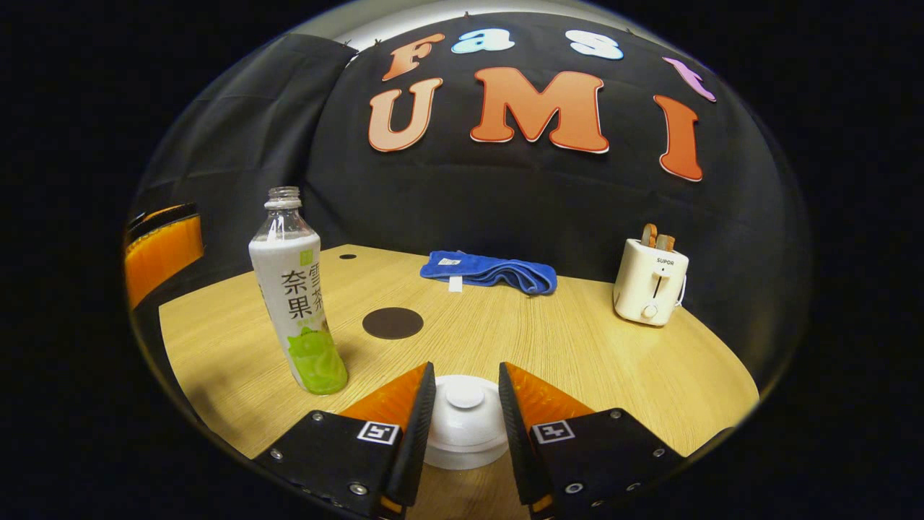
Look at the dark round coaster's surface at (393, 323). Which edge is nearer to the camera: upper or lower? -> the lower edge
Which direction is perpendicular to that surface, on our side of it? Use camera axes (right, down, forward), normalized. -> x=0.06, y=-0.96, z=-0.28
